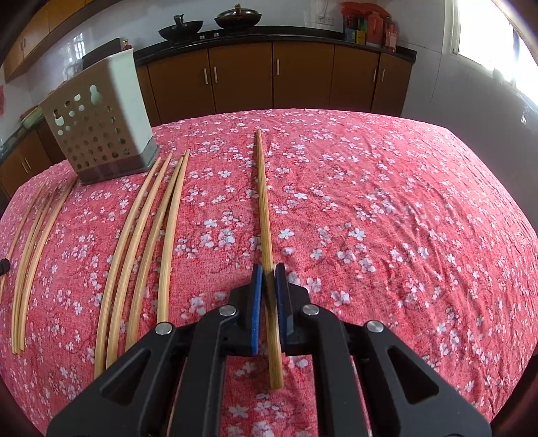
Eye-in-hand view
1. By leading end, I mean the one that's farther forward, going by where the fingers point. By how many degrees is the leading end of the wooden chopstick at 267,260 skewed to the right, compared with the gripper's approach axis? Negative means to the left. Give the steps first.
Ends: upper 258,129; lower 277,388
Axis, lower to upper (right, down, forward): (-0.07, -0.76, 0.65)
Fingers: (0.00, -0.26, 0.97)
Result: -5
